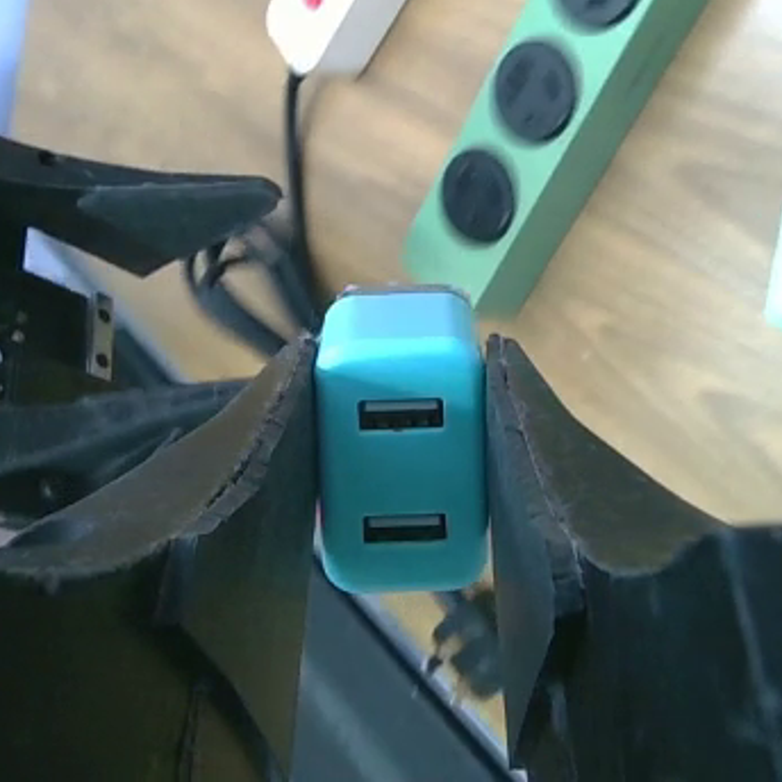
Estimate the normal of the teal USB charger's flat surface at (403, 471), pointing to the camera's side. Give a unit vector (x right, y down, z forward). [-0.06, 0.38, -0.92]
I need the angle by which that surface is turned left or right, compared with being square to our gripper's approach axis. 0°.
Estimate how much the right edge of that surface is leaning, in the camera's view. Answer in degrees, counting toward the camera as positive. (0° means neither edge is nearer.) 3
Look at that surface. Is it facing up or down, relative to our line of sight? Down.
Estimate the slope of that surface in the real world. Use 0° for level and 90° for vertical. 45°.
